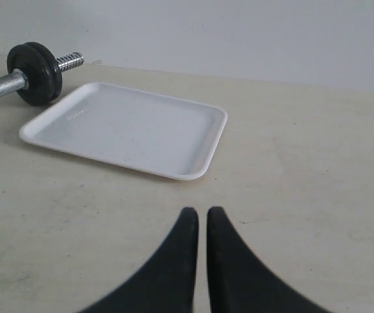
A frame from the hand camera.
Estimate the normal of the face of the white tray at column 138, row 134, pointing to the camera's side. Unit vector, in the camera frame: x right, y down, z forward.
(0.05, -0.79, -0.61)
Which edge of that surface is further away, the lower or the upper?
upper
